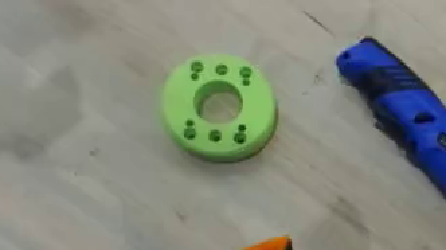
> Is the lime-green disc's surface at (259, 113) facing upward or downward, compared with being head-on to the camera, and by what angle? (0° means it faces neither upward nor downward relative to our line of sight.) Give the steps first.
Normal (right, down, forward): x=-0.14, y=-0.39, z=-0.91
Result: 24 degrees up
